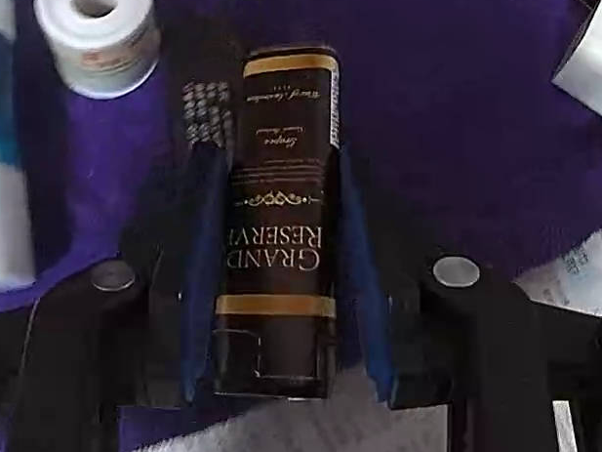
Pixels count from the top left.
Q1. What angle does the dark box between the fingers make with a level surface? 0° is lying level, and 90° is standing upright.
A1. 0 deg

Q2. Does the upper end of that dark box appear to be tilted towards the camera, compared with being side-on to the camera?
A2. No

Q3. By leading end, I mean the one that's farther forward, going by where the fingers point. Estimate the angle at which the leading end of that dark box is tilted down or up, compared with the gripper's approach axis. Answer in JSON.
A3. {"direction": "up", "degrees": 46}

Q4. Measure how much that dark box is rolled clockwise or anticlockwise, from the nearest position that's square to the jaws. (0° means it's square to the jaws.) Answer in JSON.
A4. {"direction": "clockwise", "degrees": 7}

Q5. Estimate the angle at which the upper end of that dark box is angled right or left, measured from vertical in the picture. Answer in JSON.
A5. {"direction": "right", "degrees": 5}

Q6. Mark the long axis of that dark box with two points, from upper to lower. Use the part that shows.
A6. column 293, row 45 and column 264, row 398

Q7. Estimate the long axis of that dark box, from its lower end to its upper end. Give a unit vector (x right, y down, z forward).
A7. [0.07, -0.99, 0.14]

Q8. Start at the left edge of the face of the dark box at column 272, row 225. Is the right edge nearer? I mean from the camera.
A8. Yes

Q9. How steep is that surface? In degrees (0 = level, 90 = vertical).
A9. 19 deg

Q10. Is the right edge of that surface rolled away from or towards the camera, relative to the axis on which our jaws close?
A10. Towards

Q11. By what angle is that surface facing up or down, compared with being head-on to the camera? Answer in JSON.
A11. {"direction": "up", "degrees": 9}

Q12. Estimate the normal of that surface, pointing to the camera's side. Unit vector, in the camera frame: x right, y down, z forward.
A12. [-0.15, -0.15, -0.98]

